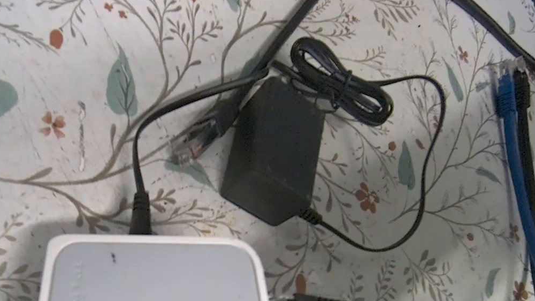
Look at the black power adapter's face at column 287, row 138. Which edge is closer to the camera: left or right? The left edge
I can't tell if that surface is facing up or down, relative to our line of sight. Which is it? Up
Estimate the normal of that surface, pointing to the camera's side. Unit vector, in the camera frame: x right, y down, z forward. x=0.62, y=-0.47, z=-0.63
